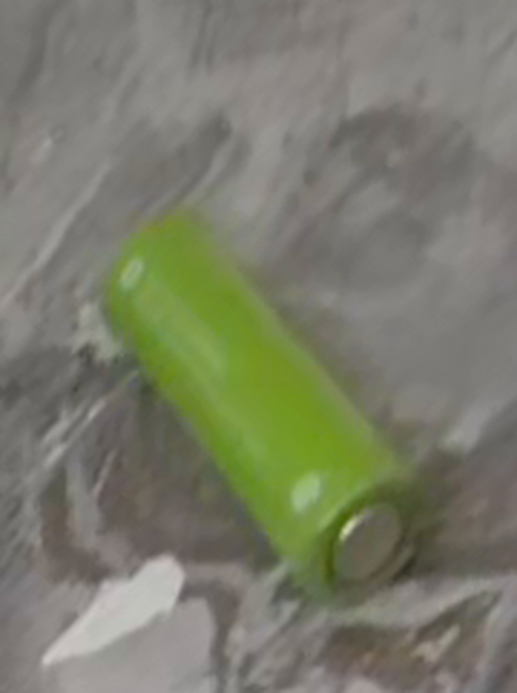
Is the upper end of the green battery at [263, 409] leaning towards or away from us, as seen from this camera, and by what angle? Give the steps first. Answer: Ends: upper [125, 244]; lower [399, 572]
Axis, lower to upper (right, down, forward): (-0.47, -0.48, 0.74)
Result: Away by 47°
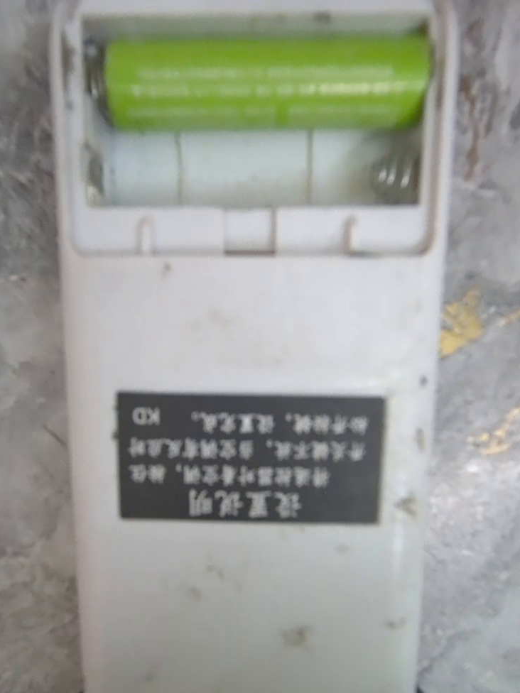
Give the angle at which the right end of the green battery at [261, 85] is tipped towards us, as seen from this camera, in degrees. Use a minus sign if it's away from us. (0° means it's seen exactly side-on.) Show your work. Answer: Ends: right [429, 85]; left [95, 86]
Axis, left to right (right, down, forward): (1.00, 0.01, 0.01)
Result: 0
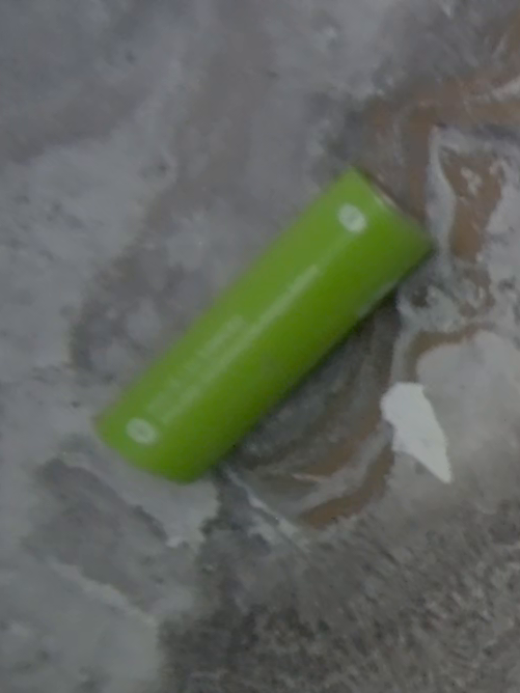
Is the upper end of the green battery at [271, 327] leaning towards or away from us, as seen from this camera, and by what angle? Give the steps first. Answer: Ends: upper [395, 202]; lower [135, 464]
Axis, lower to upper (right, down, forward): (0.60, -0.72, -0.36)
Result: Towards by 20°
